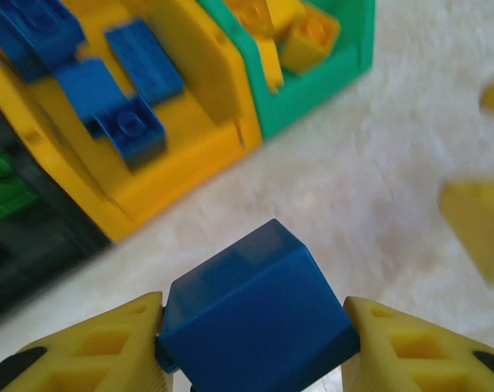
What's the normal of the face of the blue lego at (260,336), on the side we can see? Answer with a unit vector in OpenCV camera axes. [0.12, 0.09, -0.99]
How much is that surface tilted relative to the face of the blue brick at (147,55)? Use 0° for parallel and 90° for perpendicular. 20°
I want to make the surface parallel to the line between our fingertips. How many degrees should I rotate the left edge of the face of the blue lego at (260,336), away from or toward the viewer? Turn it 9° away from the viewer
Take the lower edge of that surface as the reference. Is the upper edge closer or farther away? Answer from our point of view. Closer
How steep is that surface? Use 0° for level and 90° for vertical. 19°
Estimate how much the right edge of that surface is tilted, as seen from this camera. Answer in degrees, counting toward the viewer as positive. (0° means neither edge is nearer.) -11
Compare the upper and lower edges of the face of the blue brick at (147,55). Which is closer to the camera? Lower
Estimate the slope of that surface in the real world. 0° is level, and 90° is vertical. 1°
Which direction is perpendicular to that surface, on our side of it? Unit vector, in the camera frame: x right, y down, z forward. [0.19, -0.24, -0.95]
